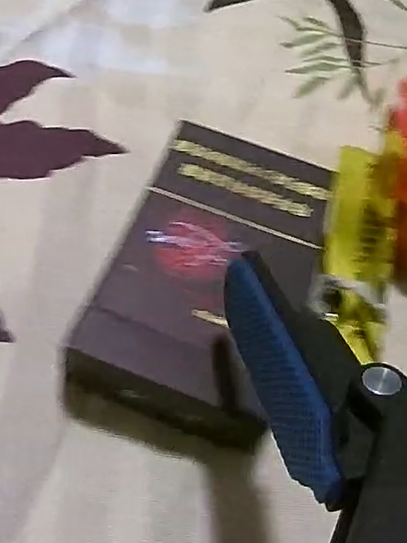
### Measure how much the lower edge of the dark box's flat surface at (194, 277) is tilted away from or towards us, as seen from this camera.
towards us by 31°

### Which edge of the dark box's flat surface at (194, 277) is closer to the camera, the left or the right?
the left edge

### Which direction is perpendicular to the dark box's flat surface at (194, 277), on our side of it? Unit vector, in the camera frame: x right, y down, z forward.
(0.19, -0.51, -0.84)

